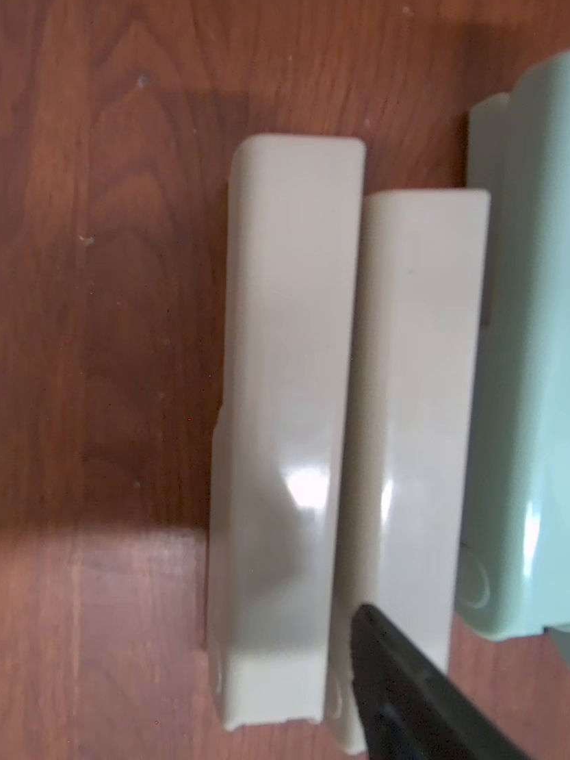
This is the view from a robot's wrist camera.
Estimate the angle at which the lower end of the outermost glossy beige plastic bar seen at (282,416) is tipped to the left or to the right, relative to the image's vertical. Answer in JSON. {"direction": "left", "degrees": 4}
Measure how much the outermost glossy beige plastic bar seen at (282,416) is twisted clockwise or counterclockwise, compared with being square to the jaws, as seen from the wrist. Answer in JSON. {"direction": "CW", "degrees": 4}
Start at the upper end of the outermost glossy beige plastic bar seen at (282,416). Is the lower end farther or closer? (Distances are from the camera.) Farther
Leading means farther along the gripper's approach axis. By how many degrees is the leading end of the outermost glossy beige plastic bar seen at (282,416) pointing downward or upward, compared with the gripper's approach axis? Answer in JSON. {"direction": "up", "degrees": 68}
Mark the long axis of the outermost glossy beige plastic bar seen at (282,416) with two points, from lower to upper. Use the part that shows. (259,737) and (301,133)
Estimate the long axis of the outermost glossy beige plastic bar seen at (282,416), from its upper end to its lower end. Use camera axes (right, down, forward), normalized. (-0.08, 0.99, 0.12)
